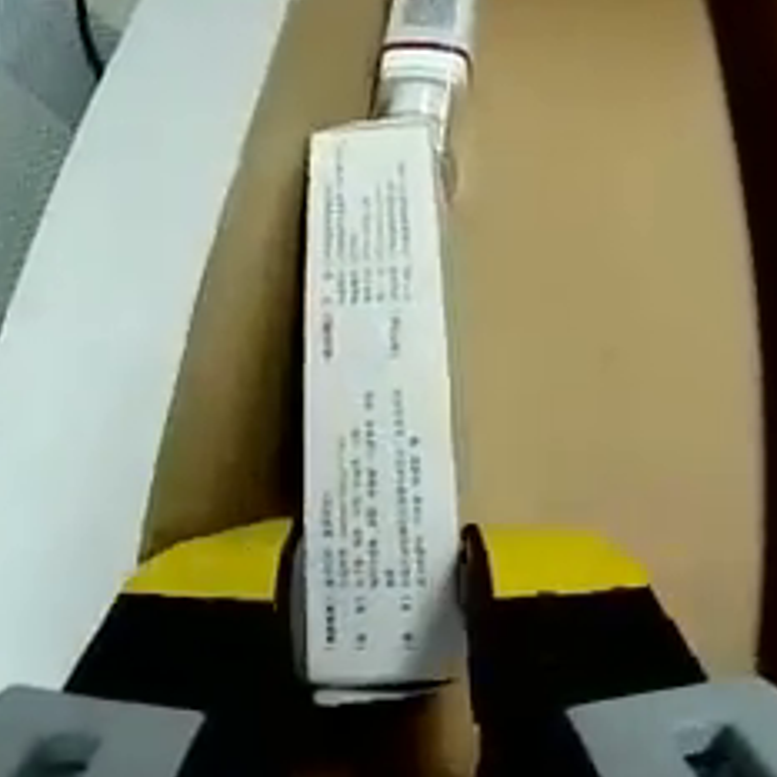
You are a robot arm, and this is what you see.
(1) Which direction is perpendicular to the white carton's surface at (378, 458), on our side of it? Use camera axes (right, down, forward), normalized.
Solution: (-0.10, -0.35, -0.93)
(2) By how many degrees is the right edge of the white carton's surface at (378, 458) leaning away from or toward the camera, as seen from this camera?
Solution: toward by 7°
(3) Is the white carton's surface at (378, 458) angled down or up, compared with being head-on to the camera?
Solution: up
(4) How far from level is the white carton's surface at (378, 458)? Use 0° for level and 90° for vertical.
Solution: 4°
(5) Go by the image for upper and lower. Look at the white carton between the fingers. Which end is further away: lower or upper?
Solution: upper
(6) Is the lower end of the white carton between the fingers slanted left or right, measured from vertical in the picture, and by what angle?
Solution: right by 1°
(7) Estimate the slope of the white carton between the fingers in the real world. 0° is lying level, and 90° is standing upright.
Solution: 3°
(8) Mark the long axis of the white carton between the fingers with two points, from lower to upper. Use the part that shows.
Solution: (383, 689) and (370, 121)
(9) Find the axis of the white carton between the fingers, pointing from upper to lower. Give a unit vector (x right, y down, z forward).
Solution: (0.03, 0.94, -0.35)
